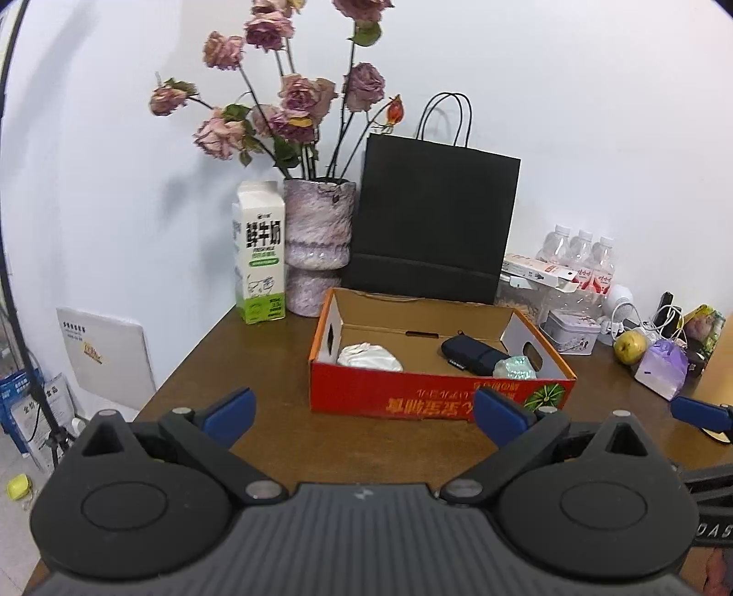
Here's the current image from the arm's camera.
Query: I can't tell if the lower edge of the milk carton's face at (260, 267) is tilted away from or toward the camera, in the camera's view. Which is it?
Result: Away.
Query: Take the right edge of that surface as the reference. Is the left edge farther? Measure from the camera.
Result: Nope.
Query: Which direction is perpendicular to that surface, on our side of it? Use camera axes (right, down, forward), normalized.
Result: x=0.54, y=0.36, z=-0.76
